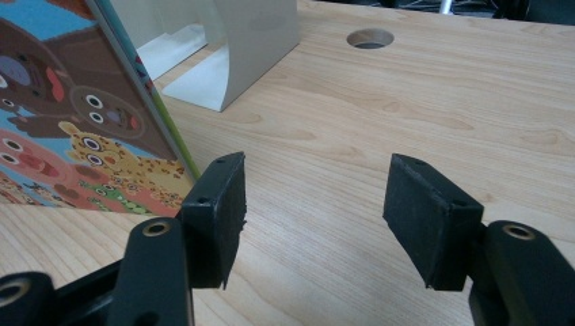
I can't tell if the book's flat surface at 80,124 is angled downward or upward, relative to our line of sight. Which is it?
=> Down
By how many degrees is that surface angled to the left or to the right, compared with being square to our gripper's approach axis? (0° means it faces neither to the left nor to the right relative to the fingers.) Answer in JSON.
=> {"direction": "left", "degrees": 10}
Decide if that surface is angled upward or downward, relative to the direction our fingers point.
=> Down
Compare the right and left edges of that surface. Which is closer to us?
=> Right
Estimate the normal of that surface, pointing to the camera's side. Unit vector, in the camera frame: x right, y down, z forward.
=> [-0.15, 0.73, -0.67]
